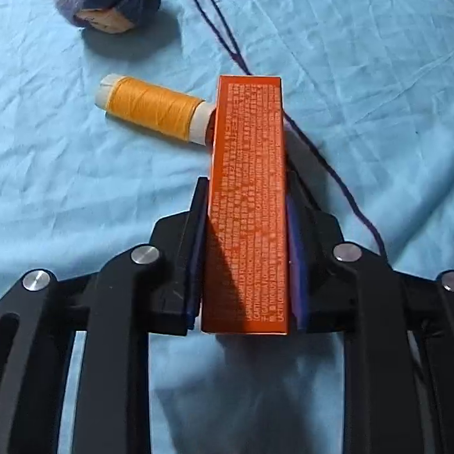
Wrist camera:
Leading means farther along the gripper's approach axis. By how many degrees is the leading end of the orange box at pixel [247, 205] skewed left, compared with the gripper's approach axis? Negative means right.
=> -1
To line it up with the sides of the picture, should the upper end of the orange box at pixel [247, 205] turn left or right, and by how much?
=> turn it left by 1 degree
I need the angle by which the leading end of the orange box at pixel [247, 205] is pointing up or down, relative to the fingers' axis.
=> up by 35 degrees
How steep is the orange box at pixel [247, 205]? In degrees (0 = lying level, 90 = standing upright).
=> 1 degree
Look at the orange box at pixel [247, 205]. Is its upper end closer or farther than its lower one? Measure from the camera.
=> farther
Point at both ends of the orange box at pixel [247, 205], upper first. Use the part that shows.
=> [249, 76] and [244, 334]
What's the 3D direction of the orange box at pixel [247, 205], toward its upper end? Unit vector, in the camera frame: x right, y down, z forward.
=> (0.04, -0.95, 0.32)
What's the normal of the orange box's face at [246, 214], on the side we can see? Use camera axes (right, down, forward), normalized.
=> (-0.04, -0.32, -0.95)
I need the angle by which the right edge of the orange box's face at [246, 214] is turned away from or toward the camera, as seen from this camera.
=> 0 degrees
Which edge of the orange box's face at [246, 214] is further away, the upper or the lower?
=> upper
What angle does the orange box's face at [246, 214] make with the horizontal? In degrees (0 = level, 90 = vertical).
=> 2 degrees
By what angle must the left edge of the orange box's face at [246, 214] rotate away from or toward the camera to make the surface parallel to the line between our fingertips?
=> turn it toward the camera by 1 degree
